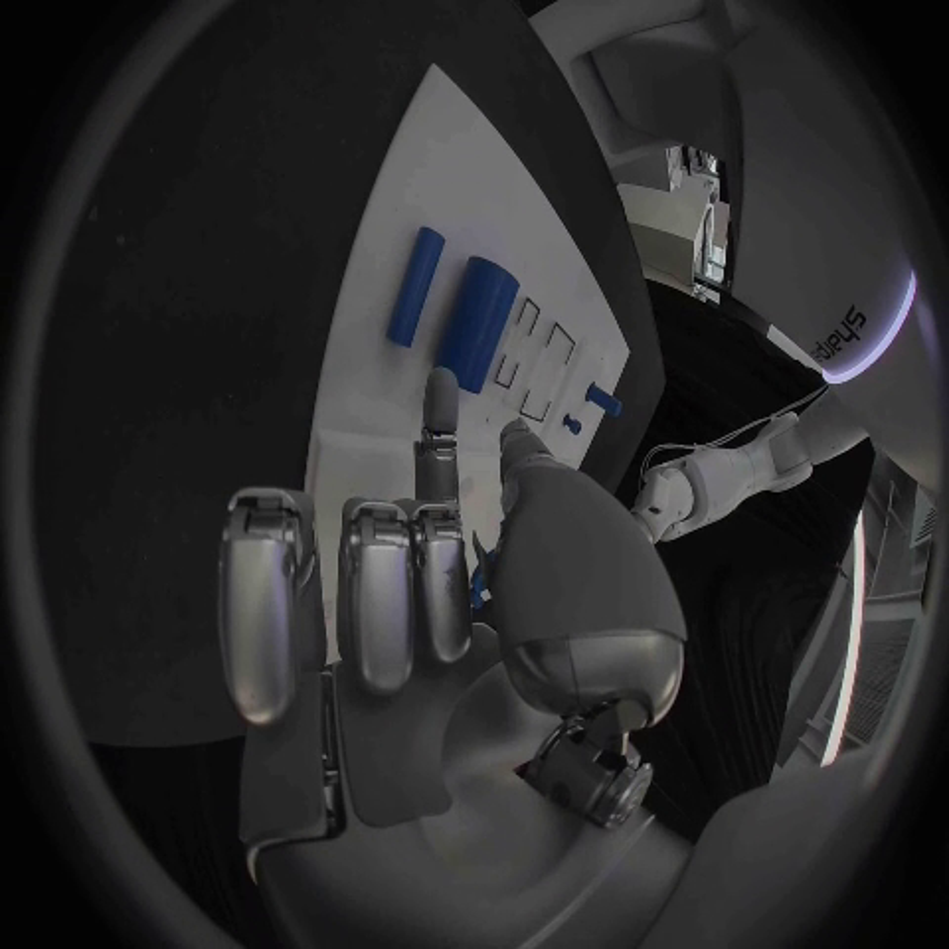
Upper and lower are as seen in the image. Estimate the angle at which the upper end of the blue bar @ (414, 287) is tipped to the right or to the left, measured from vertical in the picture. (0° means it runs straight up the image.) right by 20°
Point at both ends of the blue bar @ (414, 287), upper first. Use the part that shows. (435, 232) and (396, 342)
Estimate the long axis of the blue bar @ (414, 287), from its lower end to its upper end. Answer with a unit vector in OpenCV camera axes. (0.43, -0.83, -0.35)
